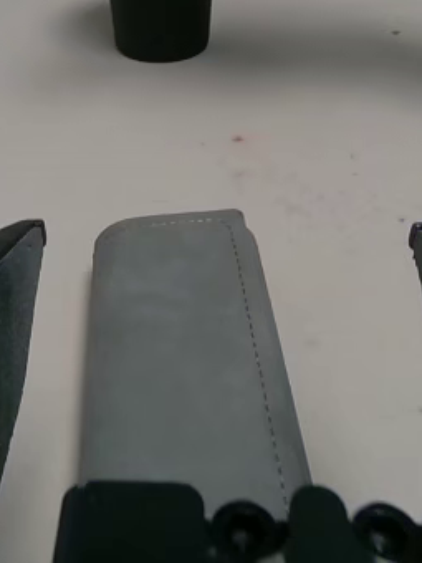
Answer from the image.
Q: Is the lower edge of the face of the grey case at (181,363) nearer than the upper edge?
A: Yes
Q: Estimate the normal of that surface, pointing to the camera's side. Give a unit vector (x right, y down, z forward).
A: x=0.01, y=-0.69, z=-0.72
